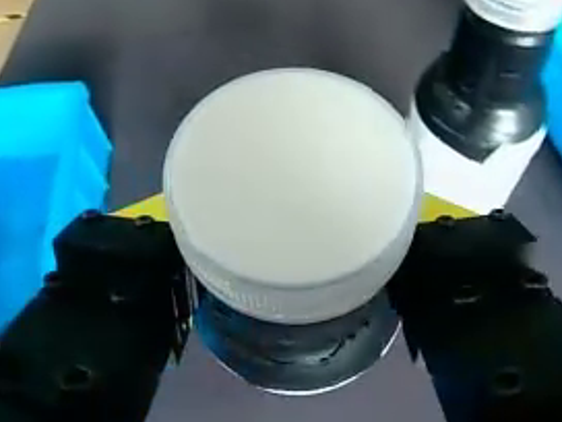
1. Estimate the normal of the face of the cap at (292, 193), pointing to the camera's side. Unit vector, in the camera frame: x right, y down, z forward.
[-0.02, -0.25, -0.97]
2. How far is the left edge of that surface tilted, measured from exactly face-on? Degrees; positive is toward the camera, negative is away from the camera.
0
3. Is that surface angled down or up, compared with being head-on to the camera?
Up
